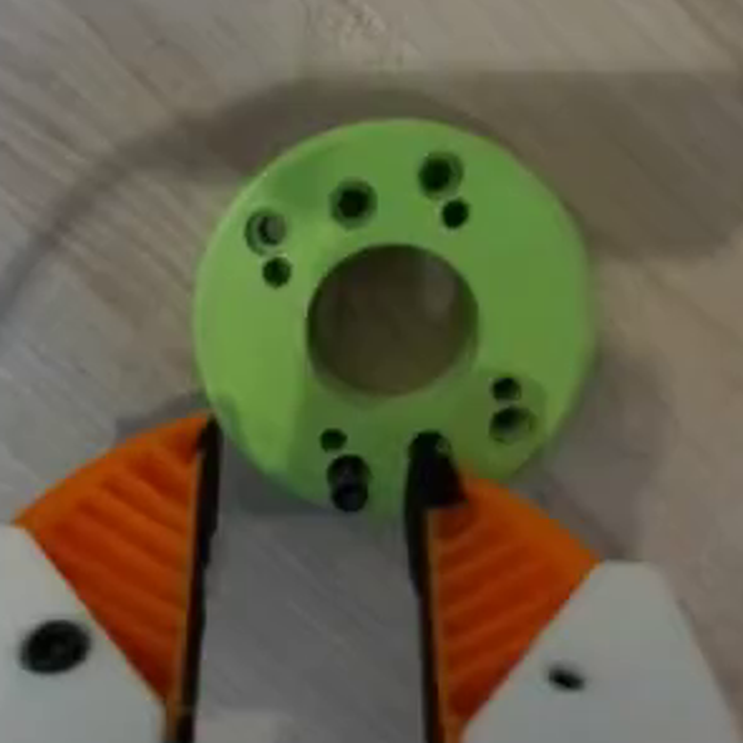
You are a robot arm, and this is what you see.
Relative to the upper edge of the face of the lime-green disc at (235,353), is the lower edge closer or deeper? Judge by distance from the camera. Deeper.
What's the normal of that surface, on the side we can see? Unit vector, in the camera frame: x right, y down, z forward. x=0.03, y=0.20, z=-0.98
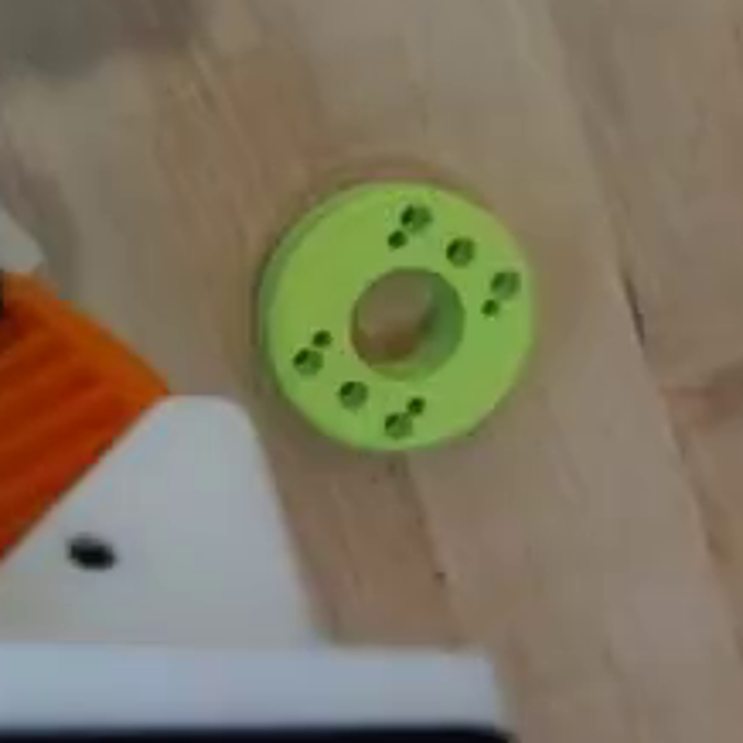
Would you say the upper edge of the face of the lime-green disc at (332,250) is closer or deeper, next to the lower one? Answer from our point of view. Closer.
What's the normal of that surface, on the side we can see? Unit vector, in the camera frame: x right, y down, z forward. x=0.38, y=0.27, z=-0.88
